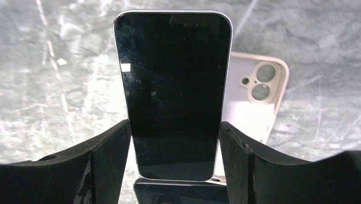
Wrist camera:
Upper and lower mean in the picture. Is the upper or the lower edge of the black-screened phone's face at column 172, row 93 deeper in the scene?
the lower edge
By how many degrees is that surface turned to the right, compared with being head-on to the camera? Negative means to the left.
-5
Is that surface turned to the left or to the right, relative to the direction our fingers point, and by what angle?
to the left by 1 degree
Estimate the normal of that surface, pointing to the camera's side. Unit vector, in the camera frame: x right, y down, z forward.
[-0.04, 0.50, -0.87]
